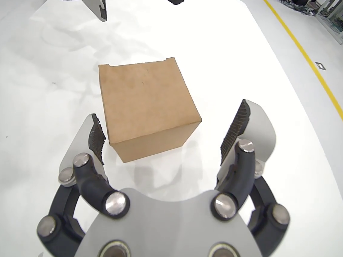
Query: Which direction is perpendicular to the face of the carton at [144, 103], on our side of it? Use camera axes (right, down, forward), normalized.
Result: x=0.13, y=-0.34, z=-0.93
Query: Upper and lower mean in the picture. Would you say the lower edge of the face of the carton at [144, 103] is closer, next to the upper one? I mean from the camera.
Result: Yes.
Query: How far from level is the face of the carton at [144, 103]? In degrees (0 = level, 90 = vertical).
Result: 2°.
